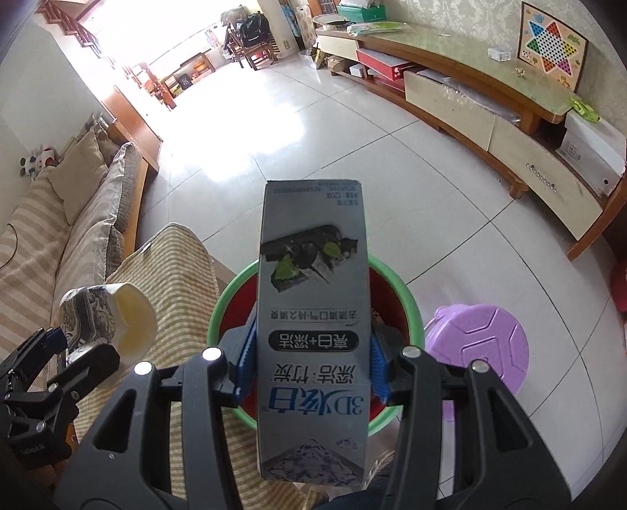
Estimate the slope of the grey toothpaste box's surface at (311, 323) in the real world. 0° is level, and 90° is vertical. 17 degrees
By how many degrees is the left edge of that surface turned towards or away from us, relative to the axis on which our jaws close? away from us by 4 degrees
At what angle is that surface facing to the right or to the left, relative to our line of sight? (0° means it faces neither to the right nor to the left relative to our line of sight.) to the left by 4 degrees
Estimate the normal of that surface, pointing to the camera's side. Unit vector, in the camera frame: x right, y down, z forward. x=-0.06, y=-0.30, z=-0.95
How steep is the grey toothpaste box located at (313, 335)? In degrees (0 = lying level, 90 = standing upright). 9 degrees
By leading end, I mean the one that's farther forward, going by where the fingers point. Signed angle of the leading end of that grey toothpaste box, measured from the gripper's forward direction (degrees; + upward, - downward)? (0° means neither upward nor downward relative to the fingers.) 55
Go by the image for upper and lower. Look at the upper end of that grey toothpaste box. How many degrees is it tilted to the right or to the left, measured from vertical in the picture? to the right by 1 degree
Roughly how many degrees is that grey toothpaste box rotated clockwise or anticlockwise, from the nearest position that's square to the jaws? clockwise by 1 degree
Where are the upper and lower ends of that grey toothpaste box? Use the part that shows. (315, 179) and (311, 487)
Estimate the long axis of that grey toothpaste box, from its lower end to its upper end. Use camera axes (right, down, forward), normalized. x=0.01, y=-0.95, z=0.31
